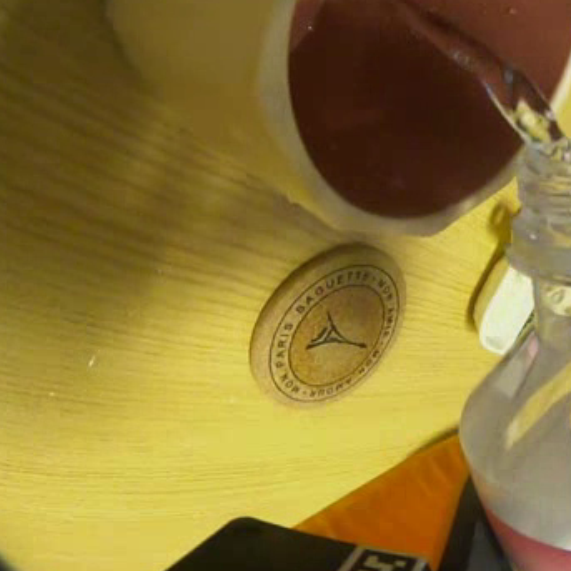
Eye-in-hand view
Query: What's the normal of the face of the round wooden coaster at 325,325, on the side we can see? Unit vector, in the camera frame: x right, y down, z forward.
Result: (0.60, 0.42, -0.68)
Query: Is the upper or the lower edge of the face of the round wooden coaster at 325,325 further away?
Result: the lower edge
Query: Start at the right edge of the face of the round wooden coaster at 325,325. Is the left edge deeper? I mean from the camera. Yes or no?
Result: no
